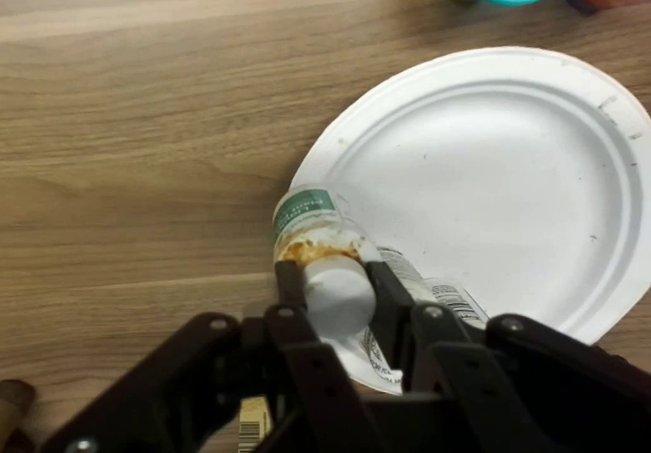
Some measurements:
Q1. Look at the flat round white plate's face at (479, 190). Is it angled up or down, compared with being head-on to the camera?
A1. down

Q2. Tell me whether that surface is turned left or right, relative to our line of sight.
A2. right

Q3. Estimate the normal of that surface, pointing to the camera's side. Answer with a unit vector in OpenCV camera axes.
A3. x=0.13, y=0.37, z=-0.92

